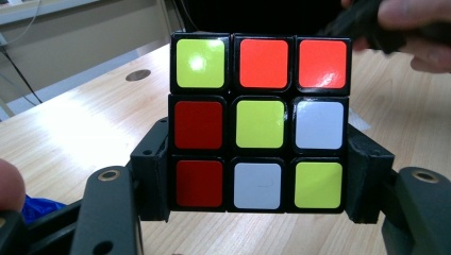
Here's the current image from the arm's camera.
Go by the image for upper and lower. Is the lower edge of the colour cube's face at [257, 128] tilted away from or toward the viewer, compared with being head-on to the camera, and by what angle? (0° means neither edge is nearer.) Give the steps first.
Normal (right, down, forward): [-0.03, 0.06, -1.00]
Result: 3° away
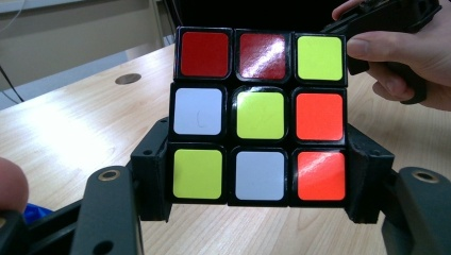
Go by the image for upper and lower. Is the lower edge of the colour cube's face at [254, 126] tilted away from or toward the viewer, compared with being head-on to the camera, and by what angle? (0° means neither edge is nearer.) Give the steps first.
Normal (right, down, forward): [0.02, -0.04, -1.00]
Result: 3° toward
